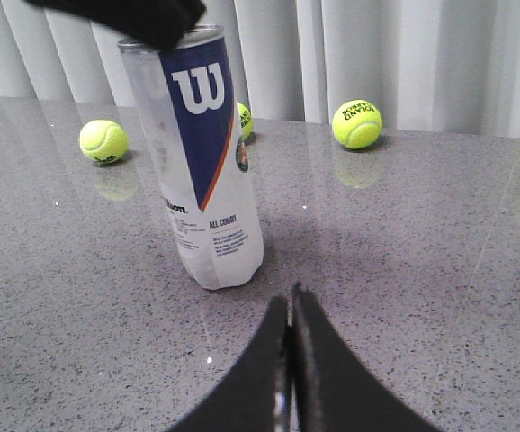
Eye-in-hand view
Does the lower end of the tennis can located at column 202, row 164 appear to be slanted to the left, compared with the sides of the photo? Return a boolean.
false
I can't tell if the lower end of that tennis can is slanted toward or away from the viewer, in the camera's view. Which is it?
away
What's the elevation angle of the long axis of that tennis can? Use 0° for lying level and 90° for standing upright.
87 degrees
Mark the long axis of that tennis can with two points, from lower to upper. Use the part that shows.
column 232, row 287 and column 169, row 30
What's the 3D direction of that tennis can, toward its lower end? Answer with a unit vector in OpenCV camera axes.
(0.15, 0.82, 0.55)
